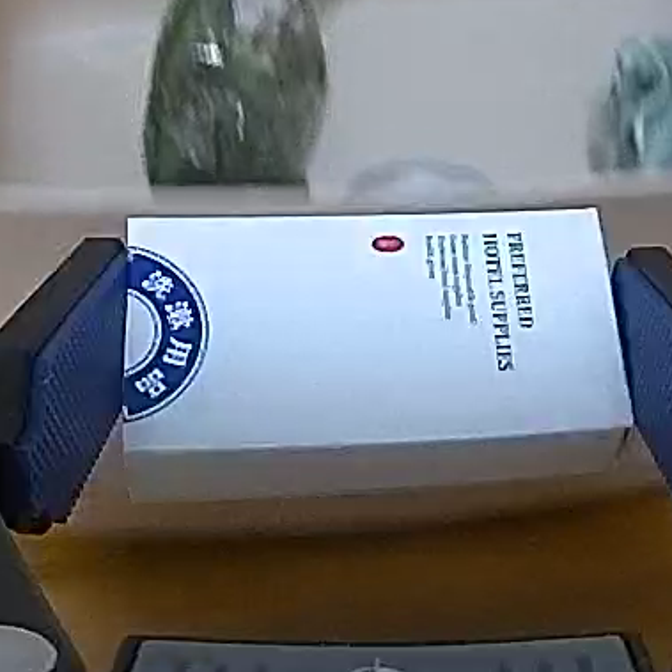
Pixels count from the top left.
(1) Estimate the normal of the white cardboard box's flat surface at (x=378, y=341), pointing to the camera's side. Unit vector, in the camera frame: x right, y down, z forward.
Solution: x=0.00, y=-0.40, z=-0.92
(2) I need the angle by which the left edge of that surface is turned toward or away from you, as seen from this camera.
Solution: toward by 2°
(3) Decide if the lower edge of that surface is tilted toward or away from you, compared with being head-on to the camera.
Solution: toward
